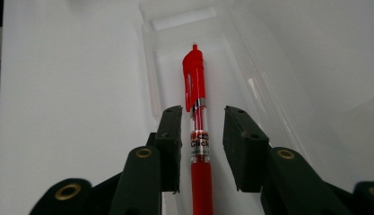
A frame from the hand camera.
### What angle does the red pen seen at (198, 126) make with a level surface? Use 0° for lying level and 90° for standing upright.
0 degrees

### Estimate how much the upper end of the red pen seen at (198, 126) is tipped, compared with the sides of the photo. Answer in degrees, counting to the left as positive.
4

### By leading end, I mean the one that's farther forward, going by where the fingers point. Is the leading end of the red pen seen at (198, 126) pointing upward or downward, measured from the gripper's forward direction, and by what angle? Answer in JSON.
{"direction": "up", "degrees": 45}

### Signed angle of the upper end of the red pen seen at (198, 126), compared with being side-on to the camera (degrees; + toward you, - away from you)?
-26

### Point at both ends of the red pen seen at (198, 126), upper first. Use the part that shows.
(192, 44) and (204, 214)

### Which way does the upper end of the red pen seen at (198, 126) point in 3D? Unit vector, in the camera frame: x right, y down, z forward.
x=-0.04, y=-0.89, z=0.46

